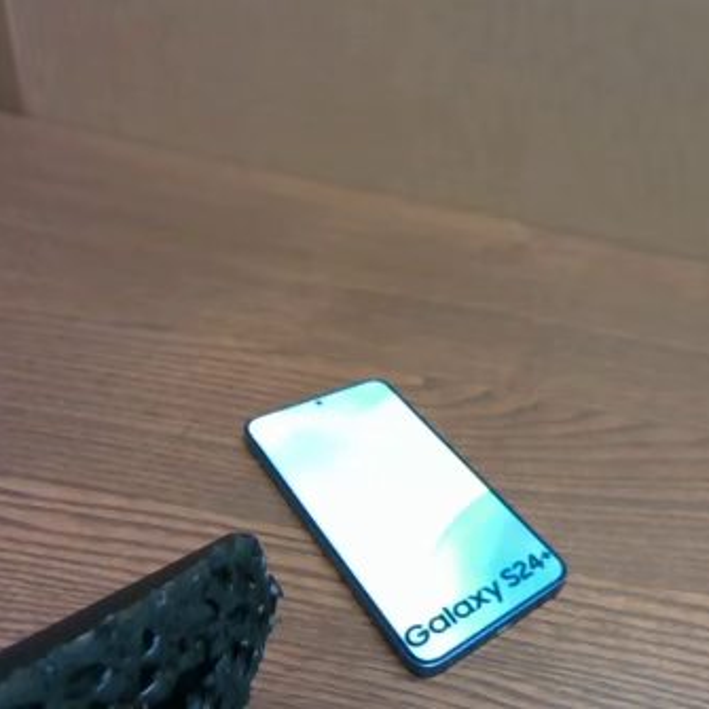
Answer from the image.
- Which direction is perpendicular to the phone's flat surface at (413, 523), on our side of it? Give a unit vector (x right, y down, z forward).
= [0.01, -0.81, -0.58]
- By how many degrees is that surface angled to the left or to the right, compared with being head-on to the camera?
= 2 deg right
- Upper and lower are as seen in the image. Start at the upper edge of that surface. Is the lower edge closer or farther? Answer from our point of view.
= closer
